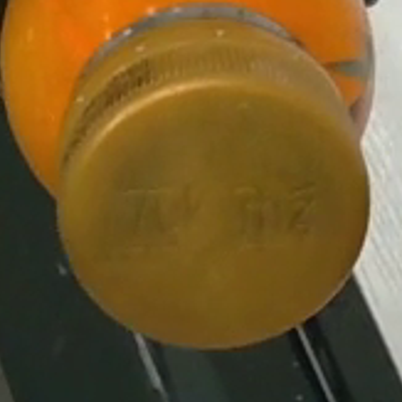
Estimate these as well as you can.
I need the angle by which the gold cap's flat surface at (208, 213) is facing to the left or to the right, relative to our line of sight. Right by 3°.
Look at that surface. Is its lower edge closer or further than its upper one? Further.
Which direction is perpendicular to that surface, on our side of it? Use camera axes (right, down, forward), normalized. [0.04, 0.44, -0.90]
